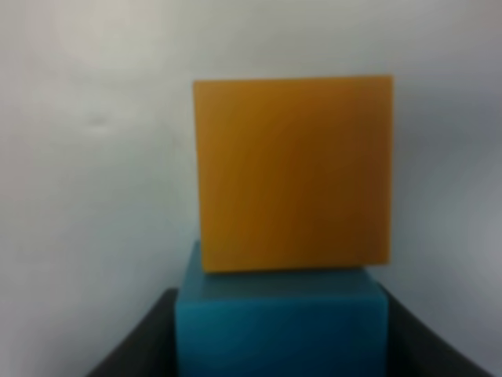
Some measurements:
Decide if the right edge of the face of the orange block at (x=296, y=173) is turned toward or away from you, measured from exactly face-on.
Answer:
away
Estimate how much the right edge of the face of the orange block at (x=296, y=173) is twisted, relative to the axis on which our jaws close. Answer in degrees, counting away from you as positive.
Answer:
6
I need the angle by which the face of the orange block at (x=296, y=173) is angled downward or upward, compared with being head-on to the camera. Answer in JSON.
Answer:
{"direction": "down", "degrees": 7}
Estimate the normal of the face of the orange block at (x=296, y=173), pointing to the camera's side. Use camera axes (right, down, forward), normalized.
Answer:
[0.10, 0.15, -0.98]
